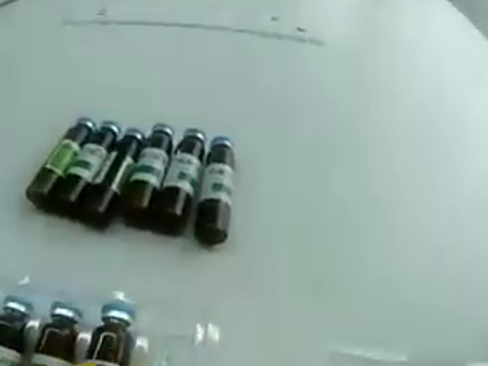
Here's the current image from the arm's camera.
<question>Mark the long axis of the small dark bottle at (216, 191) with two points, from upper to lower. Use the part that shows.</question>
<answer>(223, 136) and (208, 245)</answer>
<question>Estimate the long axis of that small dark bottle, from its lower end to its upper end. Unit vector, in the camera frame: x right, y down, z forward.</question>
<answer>[0.06, -0.78, 0.63]</answer>
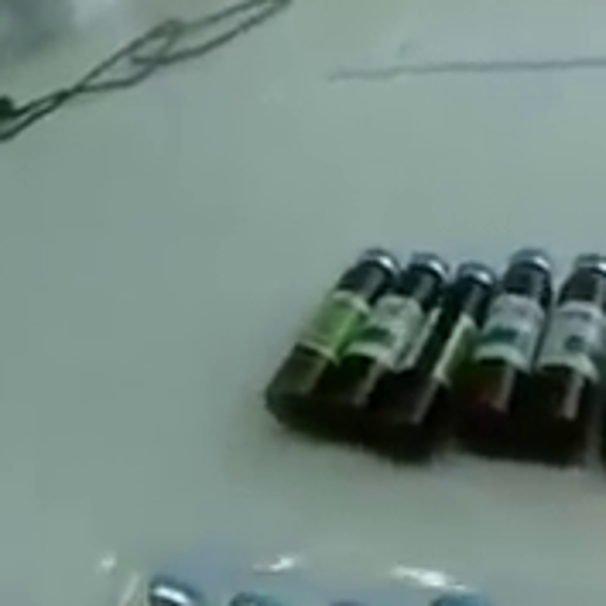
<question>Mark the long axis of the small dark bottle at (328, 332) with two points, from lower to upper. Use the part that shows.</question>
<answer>(274, 416) and (384, 250)</answer>
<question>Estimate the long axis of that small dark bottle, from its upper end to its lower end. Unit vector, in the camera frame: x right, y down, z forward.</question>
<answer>[-0.49, 0.69, -0.53]</answer>
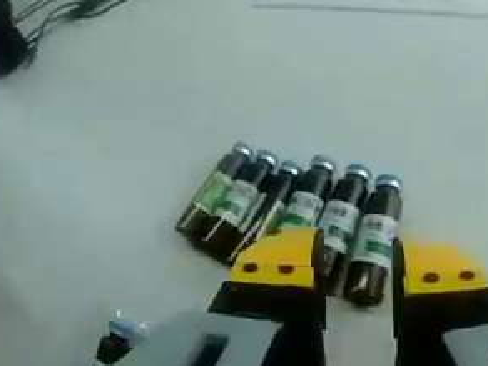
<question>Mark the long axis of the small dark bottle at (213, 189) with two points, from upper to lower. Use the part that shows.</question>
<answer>(245, 144) and (182, 234)</answer>
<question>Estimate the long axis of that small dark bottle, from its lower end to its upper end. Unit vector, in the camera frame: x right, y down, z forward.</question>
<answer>[0.53, -0.79, 0.32]</answer>
